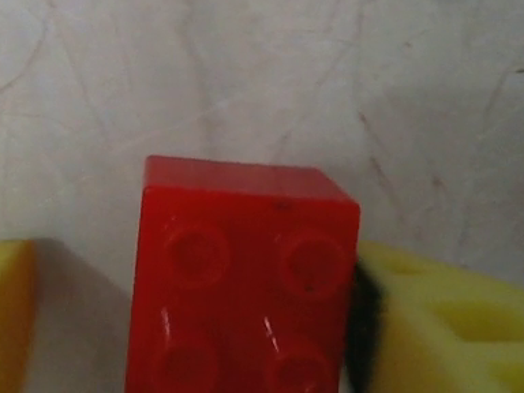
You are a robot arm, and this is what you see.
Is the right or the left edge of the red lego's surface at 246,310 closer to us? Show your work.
Normal (right, down, forward): (0.17, 0.21, -0.96)
Result: left
